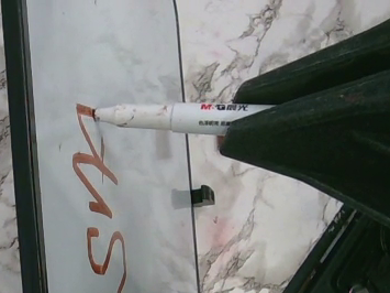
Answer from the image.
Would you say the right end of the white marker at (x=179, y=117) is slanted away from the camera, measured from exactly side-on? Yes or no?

No.

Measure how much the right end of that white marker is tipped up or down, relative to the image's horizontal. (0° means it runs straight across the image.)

1° up.

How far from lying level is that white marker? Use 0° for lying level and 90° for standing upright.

47°.

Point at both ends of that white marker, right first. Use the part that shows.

(x=270, y=116) and (x=93, y=118)

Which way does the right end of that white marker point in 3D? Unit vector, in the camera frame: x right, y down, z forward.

(0.96, 0.05, -0.28)

